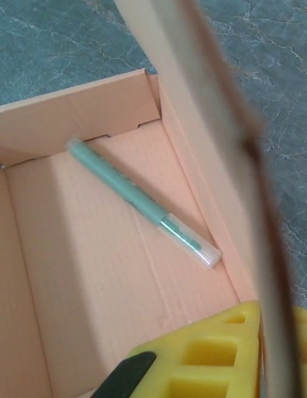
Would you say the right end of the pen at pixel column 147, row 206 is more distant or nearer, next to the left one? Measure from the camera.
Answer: Nearer.
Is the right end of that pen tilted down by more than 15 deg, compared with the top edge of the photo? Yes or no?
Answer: Yes.
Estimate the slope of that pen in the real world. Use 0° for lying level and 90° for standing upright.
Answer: 4 deg.
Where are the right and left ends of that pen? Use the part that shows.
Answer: column 217, row 261 and column 67, row 142
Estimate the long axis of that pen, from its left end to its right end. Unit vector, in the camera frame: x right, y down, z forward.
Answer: x=0.70, y=0.58, z=-0.41
